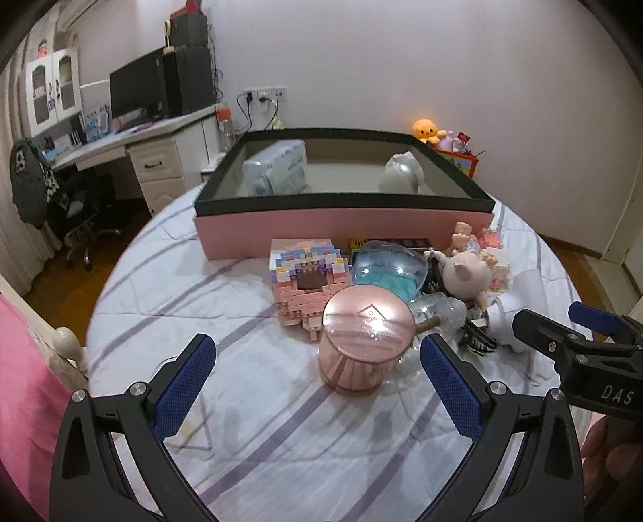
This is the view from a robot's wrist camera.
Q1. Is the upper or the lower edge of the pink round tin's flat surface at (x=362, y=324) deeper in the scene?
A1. Upper

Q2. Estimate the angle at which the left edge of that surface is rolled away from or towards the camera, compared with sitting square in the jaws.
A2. 0 degrees

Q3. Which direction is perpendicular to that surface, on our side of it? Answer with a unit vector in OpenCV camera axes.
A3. (0.04, -0.71, -0.71)

